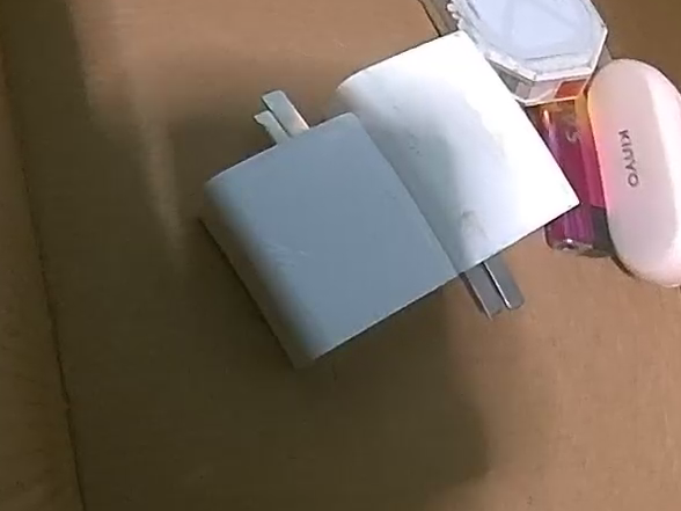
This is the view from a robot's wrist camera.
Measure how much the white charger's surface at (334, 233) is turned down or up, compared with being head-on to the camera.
up by 17°

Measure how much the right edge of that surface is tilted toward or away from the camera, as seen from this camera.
away by 16°

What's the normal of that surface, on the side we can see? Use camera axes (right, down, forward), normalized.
x=0.28, y=-0.25, z=-0.93

